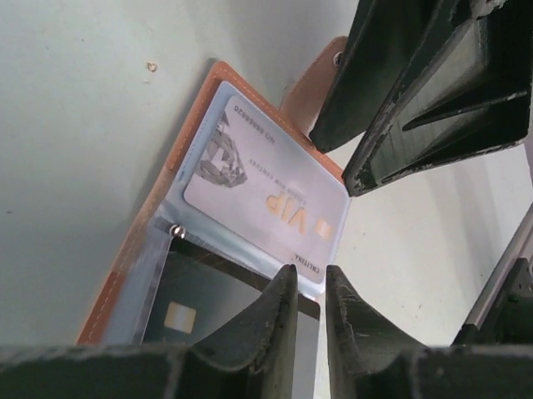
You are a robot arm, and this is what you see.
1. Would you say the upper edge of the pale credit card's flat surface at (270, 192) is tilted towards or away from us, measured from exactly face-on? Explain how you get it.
Normal (right, down, forward): x=0.67, y=-0.17, z=-0.72
Result: Away
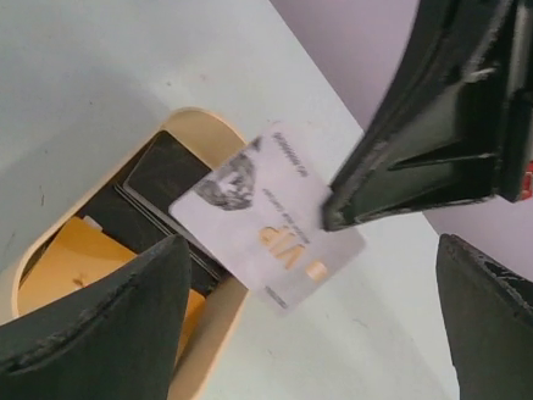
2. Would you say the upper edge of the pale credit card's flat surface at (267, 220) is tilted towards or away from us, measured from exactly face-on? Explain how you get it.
Normal (right, down, forward): x=0.40, y=0.45, z=-0.80
Result: Towards
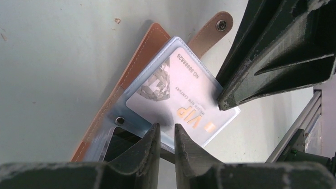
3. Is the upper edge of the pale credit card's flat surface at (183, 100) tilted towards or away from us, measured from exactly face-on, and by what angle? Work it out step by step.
Normal (right, down, forward): x=0.32, y=0.32, z=-0.89
Result: Towards by 22 degrees
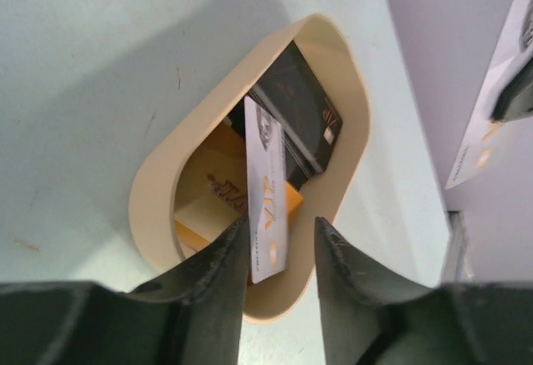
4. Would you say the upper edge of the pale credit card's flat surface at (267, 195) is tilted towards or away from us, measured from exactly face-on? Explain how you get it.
Normal (right, down, forward): x=0.93, y=-0.08, z=-0.37
Result: Away
